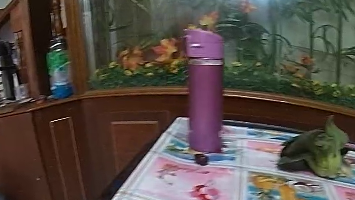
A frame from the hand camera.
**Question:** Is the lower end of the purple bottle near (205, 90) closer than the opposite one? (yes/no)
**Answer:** no

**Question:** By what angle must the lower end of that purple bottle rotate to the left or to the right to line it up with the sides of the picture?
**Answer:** turn it 1 degree left

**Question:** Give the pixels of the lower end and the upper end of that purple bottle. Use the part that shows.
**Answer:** (205, 152) and (203, 29)

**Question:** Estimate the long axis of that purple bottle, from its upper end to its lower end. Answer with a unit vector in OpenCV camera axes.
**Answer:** (0.04, 0.98, 0.20)

